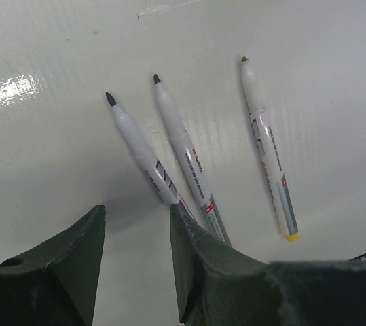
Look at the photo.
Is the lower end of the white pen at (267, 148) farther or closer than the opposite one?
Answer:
farther
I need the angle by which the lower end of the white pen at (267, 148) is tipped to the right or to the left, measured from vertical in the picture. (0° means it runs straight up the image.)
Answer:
15° right
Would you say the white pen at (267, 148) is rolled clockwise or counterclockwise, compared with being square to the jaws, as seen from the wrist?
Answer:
CCW
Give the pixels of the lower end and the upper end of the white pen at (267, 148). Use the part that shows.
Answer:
(291, 241) and (242, 57)
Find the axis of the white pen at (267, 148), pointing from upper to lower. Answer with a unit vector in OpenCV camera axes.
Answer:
x=0.35, y=0.85, z=0.40
